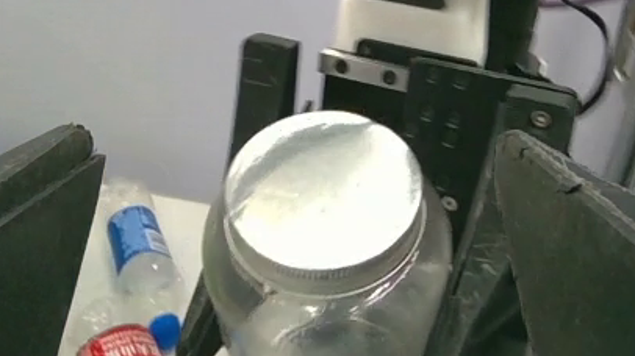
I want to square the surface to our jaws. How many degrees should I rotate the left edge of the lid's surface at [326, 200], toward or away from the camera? Turn it 3° toward the camera.
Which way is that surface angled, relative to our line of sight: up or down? Up.
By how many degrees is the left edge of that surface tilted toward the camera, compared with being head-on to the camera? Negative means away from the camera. -3
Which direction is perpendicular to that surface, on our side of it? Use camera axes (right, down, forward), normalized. [-0.05, -0.62, -0.78]
